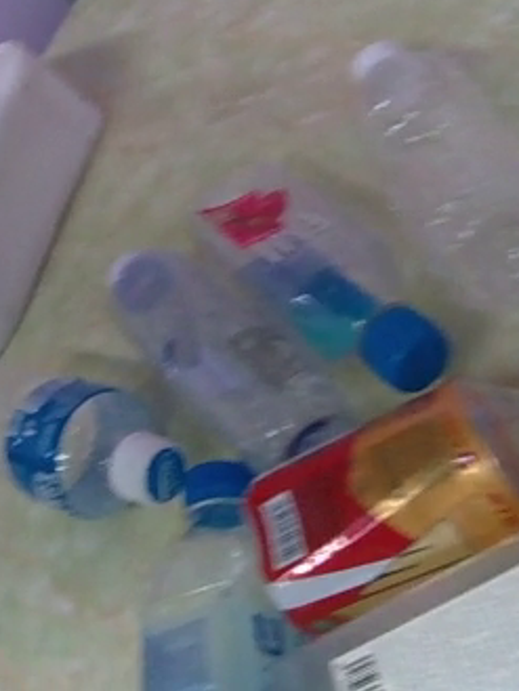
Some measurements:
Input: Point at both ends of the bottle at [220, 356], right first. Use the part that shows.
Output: [327, 457] and [118, 260]
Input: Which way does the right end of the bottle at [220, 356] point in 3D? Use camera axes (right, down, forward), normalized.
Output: x=0.55, y=0.46, z=-0.70
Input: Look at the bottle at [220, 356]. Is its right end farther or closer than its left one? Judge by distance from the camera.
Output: closer
